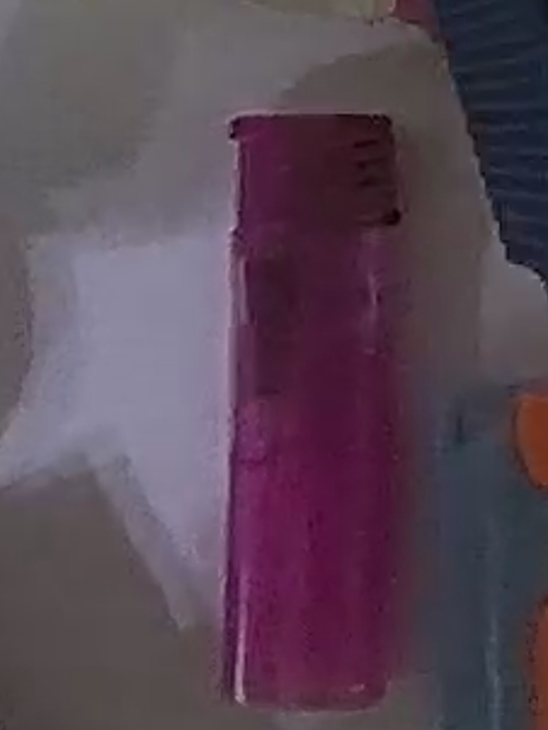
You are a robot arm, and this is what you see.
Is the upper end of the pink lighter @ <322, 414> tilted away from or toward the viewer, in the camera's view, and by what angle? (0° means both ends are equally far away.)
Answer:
8° toward the viewer
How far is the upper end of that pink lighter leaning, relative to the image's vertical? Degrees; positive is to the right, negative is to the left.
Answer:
0
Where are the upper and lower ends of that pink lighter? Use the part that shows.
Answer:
<319, 111> and <317, 709>
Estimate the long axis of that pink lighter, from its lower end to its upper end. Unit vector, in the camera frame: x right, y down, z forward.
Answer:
(-0.01, -1.00, -0.10)
